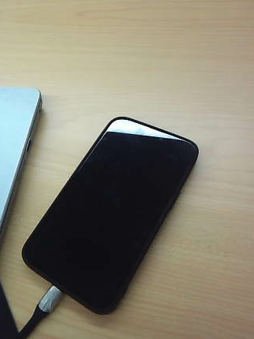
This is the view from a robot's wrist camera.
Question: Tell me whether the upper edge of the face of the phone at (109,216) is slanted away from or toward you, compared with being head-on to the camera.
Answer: away from me

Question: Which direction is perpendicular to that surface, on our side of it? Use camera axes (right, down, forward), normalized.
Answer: x=0.02, y=-0.53, z=-0.85

